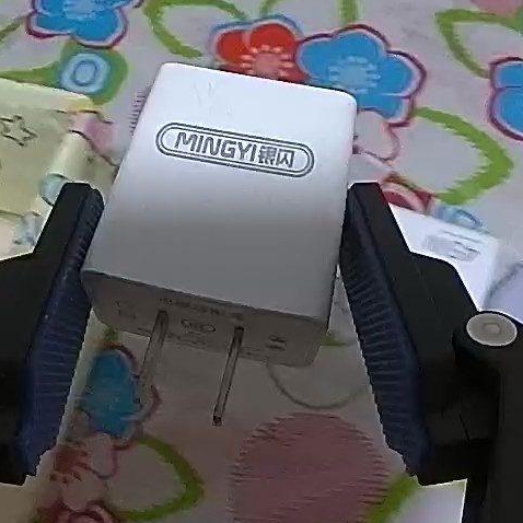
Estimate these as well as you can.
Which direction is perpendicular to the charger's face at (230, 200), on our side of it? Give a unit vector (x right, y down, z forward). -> x=0.05, y=-0.39, z=-0.92
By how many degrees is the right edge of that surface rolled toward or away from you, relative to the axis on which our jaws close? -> 0 degrees
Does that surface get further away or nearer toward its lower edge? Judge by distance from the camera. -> nearer
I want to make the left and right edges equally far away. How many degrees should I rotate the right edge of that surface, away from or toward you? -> turn it toward me by 1 degree
